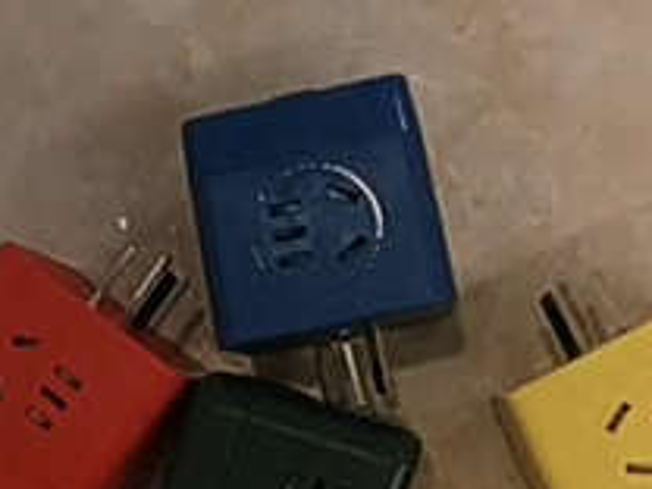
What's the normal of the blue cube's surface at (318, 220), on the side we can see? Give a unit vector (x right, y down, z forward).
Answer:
(-0.10, -0.15, -0.98)
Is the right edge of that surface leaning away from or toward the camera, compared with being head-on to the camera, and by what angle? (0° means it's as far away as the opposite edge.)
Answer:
6° toward.
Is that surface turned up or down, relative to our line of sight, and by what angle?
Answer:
10° up.
